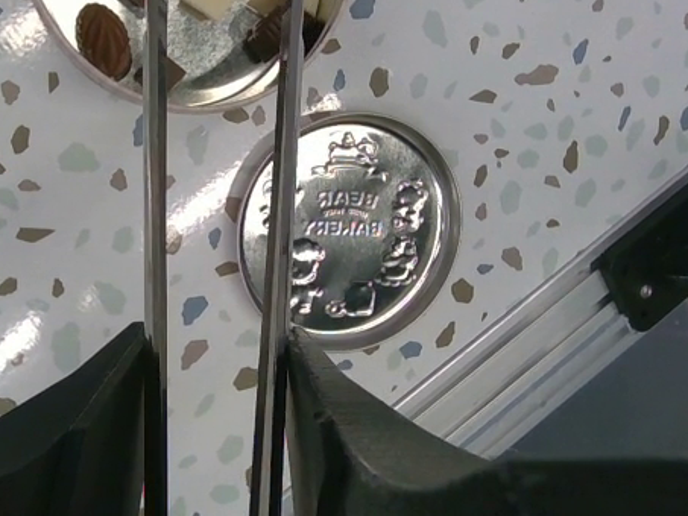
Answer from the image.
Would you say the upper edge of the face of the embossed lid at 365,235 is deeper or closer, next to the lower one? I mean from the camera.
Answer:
Closer
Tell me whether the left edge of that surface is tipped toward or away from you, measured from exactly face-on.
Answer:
Toward me
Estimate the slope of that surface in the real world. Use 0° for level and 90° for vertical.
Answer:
1°
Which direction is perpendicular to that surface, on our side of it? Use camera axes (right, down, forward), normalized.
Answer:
x=0.39, y=0.25, z=-0.88
